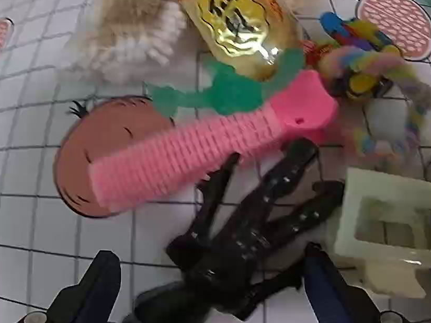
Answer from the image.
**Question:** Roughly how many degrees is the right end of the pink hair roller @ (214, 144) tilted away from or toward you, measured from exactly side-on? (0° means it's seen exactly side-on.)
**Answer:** 1 degree away

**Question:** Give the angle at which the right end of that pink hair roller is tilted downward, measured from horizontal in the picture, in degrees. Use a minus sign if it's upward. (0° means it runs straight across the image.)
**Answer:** -22

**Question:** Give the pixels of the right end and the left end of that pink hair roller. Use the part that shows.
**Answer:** (334, 97) and (95, 195)

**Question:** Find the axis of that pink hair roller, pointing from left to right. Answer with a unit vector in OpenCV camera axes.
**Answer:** (0.93, -0.38, 0.00)

